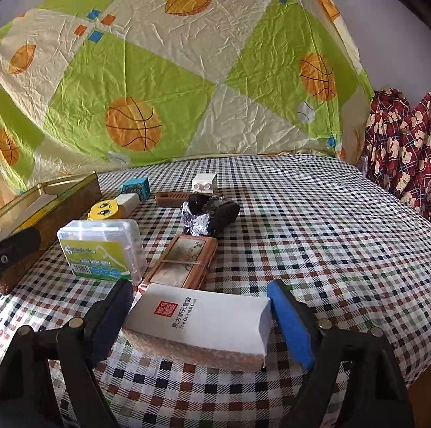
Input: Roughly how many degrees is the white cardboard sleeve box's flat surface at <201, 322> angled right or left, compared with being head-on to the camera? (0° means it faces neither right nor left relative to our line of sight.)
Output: Left by 6°
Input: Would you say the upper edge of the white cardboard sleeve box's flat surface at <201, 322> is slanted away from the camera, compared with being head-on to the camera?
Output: Yep
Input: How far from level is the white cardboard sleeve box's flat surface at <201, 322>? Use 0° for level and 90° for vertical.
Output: 4°
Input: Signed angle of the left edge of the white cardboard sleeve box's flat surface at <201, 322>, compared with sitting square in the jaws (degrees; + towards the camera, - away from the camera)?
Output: -6
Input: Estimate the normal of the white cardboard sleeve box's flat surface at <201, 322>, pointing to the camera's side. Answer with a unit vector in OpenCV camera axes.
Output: [-0.06, -0.85, -0.52]
